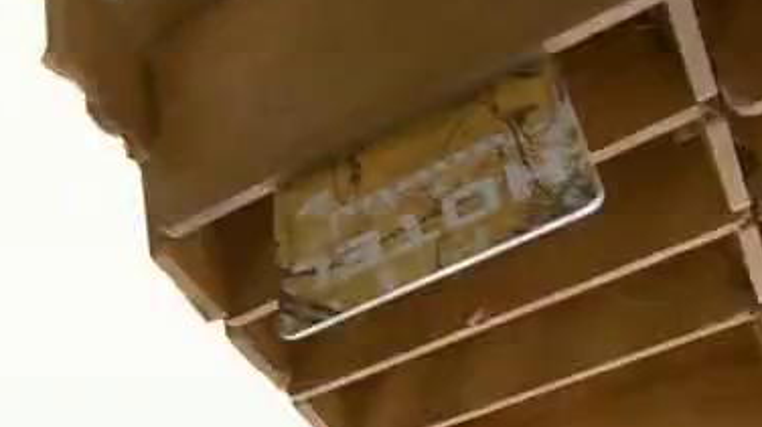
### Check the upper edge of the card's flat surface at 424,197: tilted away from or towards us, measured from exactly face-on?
away from us

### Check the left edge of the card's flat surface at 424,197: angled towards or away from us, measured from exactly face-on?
away from us

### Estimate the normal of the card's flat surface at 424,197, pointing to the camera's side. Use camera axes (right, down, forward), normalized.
[-0.46, -0.65, -0.61]

